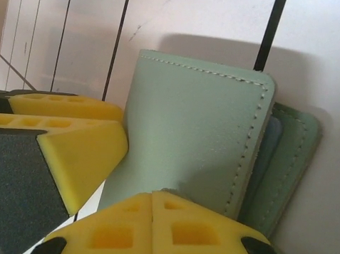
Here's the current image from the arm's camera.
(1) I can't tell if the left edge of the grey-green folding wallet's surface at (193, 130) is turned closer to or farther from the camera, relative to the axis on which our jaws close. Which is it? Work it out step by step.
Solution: Normal (right, down, forward): x=-0.73, y=-0.05, z=-0.69
Line between the fingertips: x=1.00, y=-0.02, z=0.07
Result: farther
